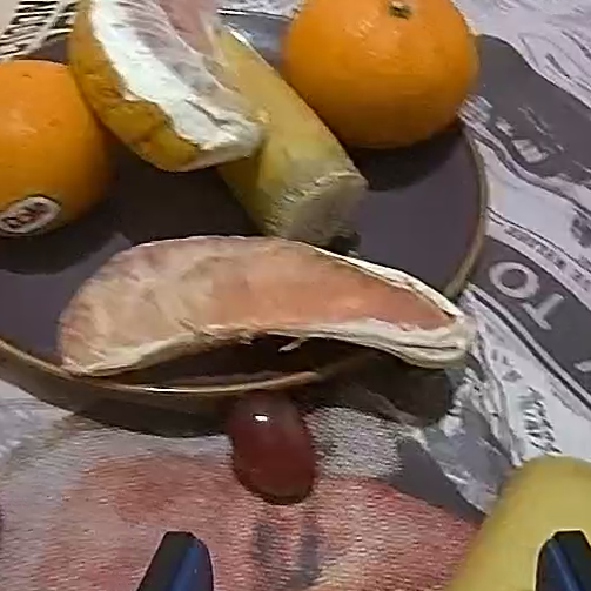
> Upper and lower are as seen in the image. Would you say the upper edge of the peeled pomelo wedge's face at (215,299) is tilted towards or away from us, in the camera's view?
Away from us.
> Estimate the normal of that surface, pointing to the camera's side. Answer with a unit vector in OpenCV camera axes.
x=-0.05, y=-0.69, z=-0.73
